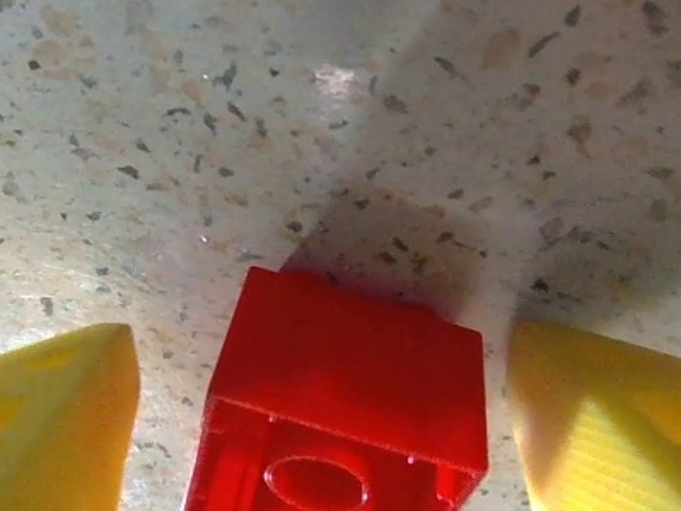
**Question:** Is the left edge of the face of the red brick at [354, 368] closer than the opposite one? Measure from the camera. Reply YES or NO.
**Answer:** YES

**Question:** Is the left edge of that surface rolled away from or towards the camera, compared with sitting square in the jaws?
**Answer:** towards the camera

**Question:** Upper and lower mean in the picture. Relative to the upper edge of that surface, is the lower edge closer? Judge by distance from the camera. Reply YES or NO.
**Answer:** YES

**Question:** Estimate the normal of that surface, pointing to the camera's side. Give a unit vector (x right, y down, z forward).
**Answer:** (0.27, -0.68, -0.68)

